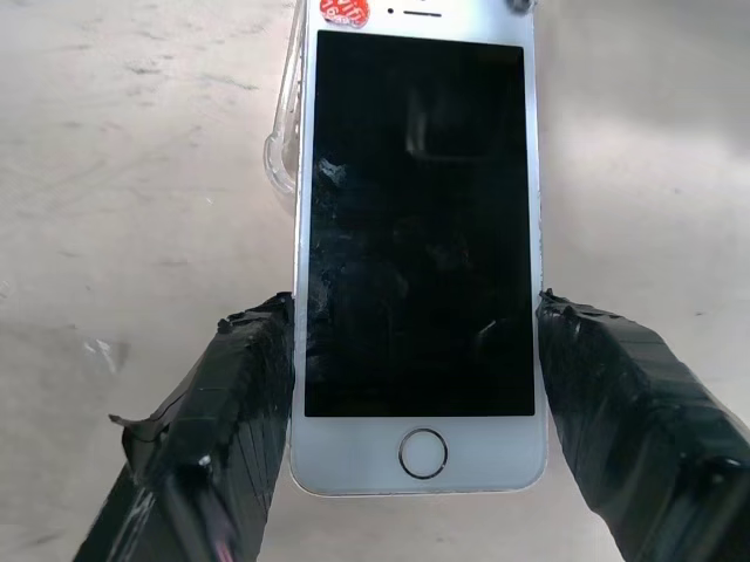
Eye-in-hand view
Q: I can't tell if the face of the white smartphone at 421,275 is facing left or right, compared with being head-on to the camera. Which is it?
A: right
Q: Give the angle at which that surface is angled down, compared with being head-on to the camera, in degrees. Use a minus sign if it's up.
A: -9
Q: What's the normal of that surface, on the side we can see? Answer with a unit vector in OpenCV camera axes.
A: [0.08, -0.14, -0.99]
